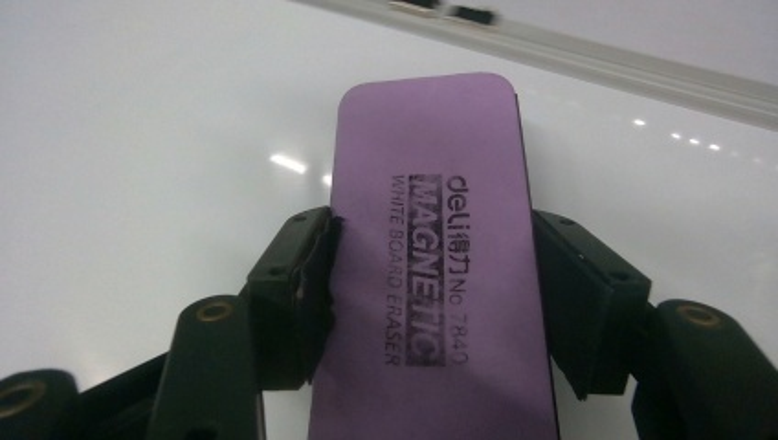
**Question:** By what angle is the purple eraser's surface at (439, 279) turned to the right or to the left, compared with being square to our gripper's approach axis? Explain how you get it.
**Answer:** Normal (right, down, forward): x=-0.15, y=-0.32, z=-0.93
Fingers: x=-0.01, y=-0.31, z=0.95
Result: To the left by 12°

